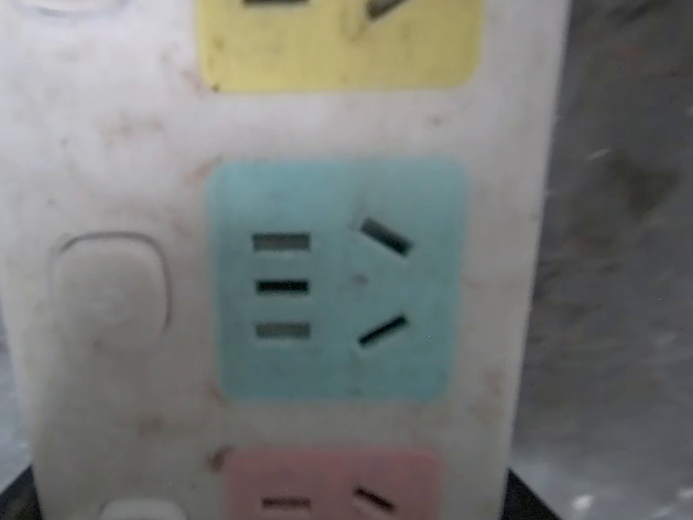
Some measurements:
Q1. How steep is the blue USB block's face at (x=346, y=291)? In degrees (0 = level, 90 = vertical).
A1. 4 degrees

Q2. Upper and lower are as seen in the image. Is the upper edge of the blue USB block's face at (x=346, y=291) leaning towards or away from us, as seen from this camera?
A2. towards

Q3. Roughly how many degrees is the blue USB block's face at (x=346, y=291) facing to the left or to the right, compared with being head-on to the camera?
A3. 7 degrees right

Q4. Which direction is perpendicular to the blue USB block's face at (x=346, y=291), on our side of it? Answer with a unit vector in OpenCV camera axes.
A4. (0.11, 0.37, -0.92)

